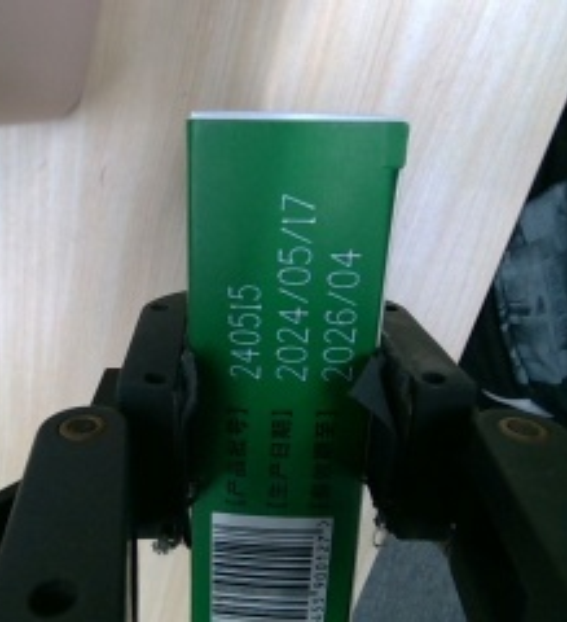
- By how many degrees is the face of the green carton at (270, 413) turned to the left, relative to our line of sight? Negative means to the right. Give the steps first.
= Normal (right, down, forward): (0.08, 0.26, -0.96)
Result: -3
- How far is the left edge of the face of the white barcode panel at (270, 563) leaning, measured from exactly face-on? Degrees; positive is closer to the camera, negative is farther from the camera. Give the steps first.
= Normal (right, down, forward): (0.07, 0.25, -0.97)
Result: 3
